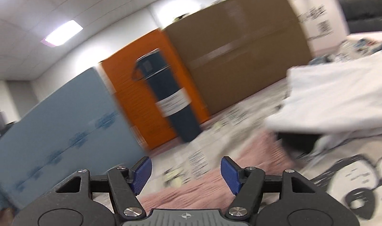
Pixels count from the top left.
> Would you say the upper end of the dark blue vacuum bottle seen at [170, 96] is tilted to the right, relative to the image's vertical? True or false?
False
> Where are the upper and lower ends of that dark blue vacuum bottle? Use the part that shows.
[146, 54] and [194, 139]
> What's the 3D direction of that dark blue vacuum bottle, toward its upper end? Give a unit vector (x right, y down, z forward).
x=-0.47, y=-0.85, z=-0.22
